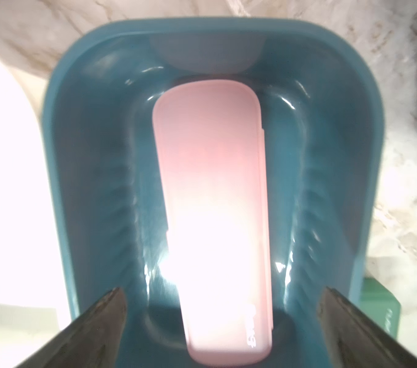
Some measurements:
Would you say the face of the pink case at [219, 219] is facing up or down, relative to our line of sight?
down
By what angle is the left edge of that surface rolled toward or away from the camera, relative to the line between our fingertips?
away from the camera by 2 deg
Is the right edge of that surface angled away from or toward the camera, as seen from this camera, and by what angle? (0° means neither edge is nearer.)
toward the camera by 3 deg
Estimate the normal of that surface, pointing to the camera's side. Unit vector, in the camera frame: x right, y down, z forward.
(-0.10, 0.22, -0.97)
